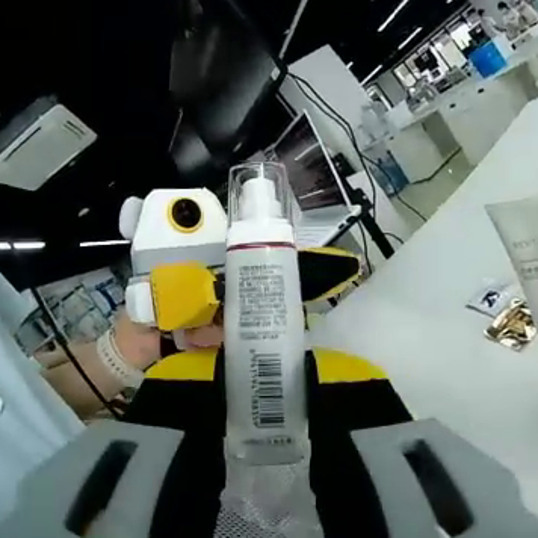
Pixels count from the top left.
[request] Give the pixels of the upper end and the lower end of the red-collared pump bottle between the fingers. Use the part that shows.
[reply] (260,162) and (268,465)
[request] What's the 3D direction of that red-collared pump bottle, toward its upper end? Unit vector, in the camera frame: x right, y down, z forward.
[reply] (-0.03, -0.96, 0.28)
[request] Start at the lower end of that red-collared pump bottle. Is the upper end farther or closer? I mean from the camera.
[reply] Farther.
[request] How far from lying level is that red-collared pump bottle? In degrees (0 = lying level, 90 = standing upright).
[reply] 46 deg.
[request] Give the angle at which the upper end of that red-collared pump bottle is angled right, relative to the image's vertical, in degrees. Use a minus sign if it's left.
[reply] -2
